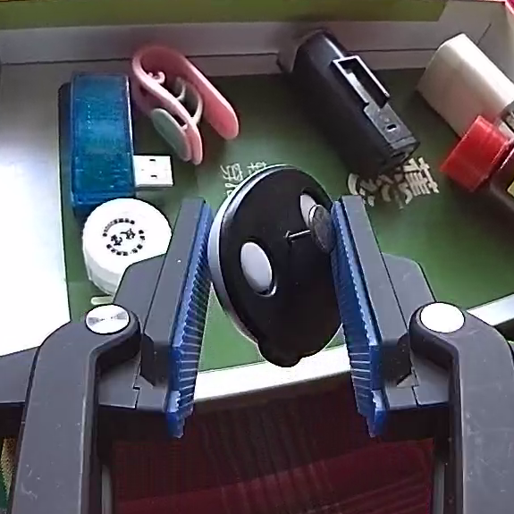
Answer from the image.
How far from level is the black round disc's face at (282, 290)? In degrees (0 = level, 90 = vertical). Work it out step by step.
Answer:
Normal (right, down, forward): [0.41, 0.06, -0.91]
Up: [0.20, -0.39, -0.90]
Result: 29°
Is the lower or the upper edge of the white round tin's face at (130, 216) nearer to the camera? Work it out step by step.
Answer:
Normal (right, down, forward): [0.19, -0.40, -0.89]
Result: lower
